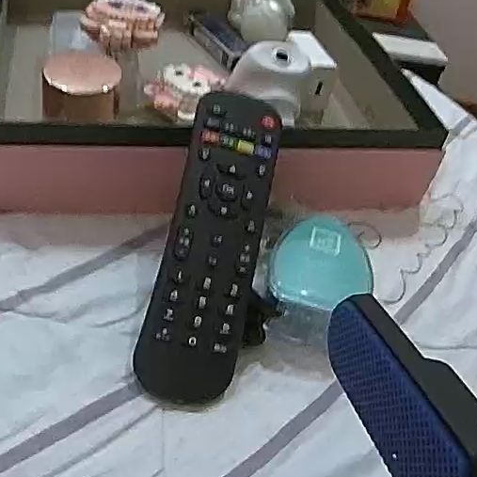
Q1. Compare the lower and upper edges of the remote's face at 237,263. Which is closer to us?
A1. The lower edge

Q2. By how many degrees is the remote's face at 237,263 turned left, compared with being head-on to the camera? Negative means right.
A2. -16

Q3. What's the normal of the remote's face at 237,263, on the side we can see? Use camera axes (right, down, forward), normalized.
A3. x=0.27, y=-0.25, z=-0.93

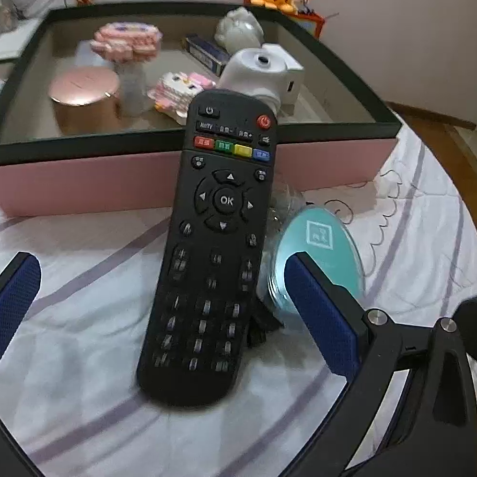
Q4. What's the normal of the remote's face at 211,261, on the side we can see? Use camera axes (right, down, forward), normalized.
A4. x=0.30, y=-0.03, z=-0.95

